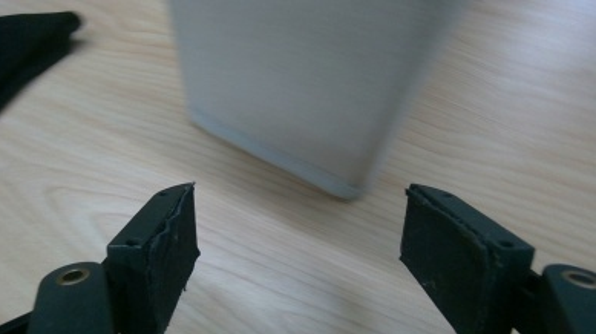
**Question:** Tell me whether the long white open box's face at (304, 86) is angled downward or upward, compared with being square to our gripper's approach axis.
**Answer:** Down

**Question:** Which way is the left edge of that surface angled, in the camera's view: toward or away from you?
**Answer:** Away

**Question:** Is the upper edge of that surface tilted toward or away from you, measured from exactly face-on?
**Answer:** Toward

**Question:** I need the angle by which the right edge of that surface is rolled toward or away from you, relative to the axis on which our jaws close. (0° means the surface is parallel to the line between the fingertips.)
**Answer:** 29 degrees toward

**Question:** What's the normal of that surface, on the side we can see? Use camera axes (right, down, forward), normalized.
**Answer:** x=-0.44, y=0.65, z=-0.62

